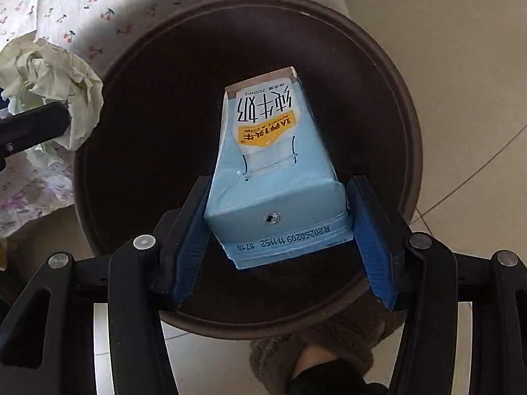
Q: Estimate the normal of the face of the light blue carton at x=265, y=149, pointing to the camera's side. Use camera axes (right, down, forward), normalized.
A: [-0.31, -0.67, -0.67]
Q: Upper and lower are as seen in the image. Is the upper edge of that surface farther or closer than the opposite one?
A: farther
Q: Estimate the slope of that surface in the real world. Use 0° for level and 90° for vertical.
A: 41°
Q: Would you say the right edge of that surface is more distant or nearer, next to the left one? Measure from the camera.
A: nearer
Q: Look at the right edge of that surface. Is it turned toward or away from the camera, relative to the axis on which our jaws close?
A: toward
